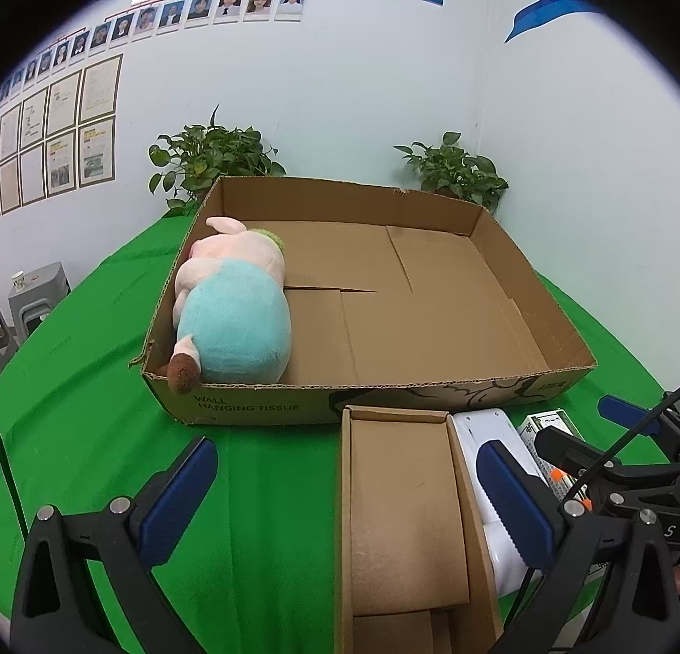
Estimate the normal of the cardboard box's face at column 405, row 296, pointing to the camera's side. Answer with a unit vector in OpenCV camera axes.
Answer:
(0.14, -0.66, -0.74)
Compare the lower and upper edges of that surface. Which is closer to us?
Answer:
The lower edge
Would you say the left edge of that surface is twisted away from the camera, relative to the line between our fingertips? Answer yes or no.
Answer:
No
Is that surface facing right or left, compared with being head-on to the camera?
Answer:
Right
